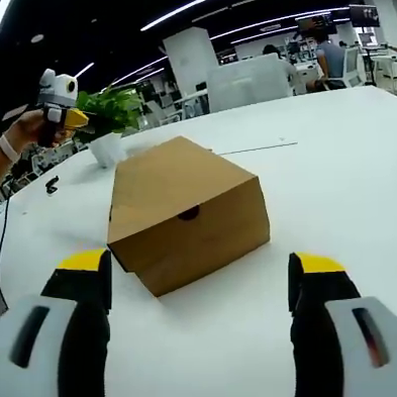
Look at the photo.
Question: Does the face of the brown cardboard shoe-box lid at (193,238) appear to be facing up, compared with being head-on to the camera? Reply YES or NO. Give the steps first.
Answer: Normal (right, down, forward): x=0.33, y=0.39, z=-0.86
Result: NO

